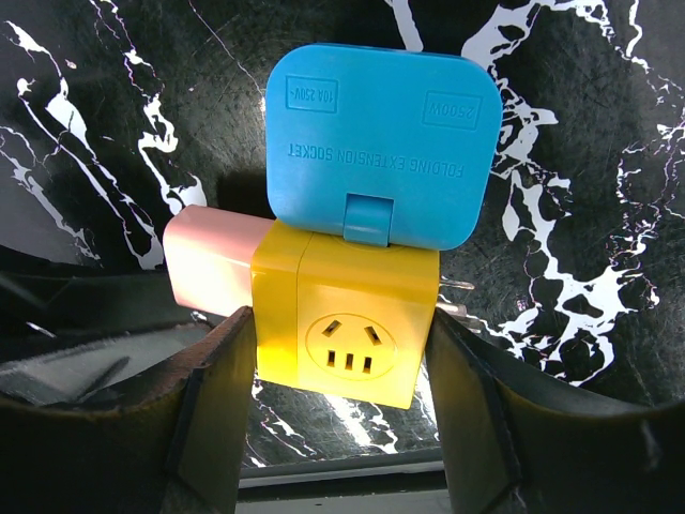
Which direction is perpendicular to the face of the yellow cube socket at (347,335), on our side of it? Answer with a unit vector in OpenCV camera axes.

(-0.19, 0.53, -0.83)

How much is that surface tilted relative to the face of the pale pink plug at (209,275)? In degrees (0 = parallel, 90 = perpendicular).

4 deg

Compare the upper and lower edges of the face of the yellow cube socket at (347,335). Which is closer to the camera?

the upper edge

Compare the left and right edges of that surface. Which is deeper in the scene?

the left edge

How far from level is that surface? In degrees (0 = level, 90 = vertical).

1 deg

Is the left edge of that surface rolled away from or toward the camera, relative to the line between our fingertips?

away from the camera

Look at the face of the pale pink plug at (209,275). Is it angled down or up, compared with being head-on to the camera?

down

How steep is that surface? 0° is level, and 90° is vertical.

5 deg

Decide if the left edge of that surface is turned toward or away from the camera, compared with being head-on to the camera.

away from the camera

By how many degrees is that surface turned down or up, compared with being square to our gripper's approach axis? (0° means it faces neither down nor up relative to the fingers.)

19 deg up

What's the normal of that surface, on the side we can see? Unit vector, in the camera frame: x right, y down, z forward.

(-0.24, 0.49, -0.84)

